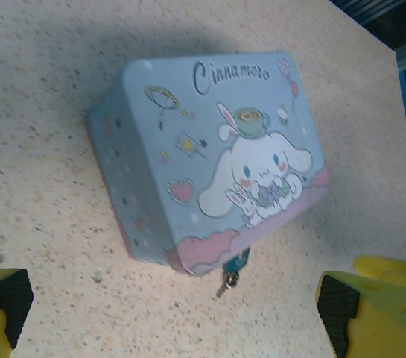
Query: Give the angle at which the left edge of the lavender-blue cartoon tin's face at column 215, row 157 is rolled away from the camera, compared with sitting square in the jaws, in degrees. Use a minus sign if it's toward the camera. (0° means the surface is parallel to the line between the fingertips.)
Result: -34
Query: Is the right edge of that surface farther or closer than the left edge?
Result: Farther
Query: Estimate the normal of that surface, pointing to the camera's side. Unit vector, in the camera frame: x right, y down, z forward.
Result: (0.63, -0.14, -0.76)
